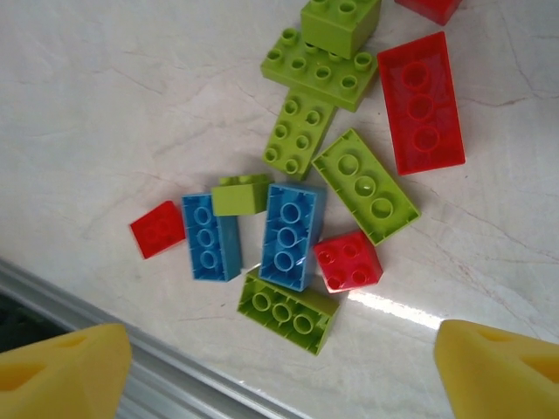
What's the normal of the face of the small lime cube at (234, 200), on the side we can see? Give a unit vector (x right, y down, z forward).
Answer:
x=-0.44, y=0.18, z=-0.88
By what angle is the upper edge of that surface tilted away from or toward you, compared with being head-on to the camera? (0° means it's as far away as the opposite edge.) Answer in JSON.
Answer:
{"direction": "toward", "degrees": 11}
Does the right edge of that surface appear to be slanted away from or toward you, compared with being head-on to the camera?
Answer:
toward
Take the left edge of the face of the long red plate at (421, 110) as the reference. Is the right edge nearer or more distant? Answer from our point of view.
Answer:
nearer
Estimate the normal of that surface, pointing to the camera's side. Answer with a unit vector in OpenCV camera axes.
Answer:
x=-0.51, y=0.13, z=-0.85
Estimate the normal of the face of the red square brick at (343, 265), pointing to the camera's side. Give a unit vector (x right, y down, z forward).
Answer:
x=-0.40, y=0.19, z=-0.89
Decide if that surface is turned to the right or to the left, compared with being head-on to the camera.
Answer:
left
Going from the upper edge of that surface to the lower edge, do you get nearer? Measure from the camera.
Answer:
nope
